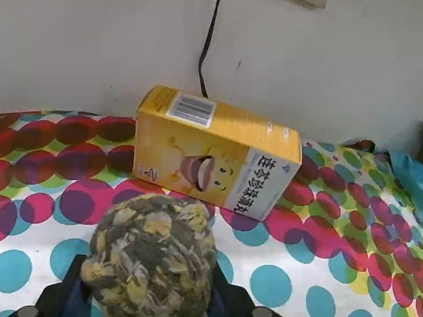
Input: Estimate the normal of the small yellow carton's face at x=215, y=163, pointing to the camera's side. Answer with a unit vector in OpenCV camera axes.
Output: [-0.18, 0.62, -0.77]
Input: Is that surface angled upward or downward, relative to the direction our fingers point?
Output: down
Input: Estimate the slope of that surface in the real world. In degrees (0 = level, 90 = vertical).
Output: 89°
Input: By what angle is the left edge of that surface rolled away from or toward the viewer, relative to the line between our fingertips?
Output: away by 21°
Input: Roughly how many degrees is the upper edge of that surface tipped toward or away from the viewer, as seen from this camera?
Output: toward by 40°
